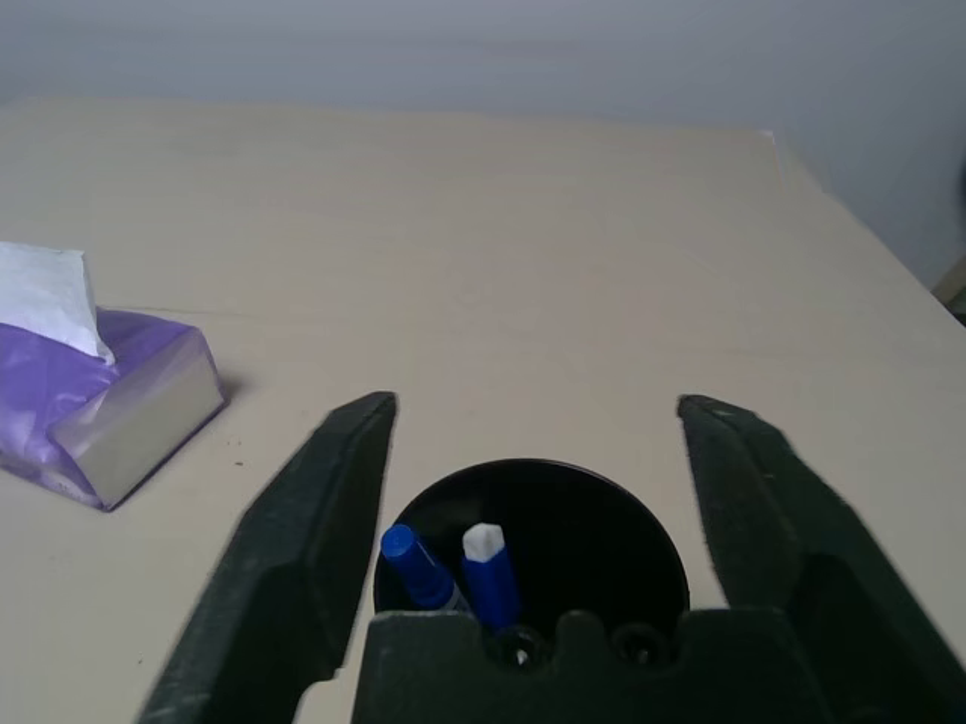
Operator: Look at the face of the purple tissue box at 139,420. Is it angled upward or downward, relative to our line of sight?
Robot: downward
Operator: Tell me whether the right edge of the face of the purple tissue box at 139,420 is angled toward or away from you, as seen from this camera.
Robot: away from me
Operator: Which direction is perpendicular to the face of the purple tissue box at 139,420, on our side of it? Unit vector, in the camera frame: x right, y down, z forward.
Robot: (0.93, 0.15, -0.35)
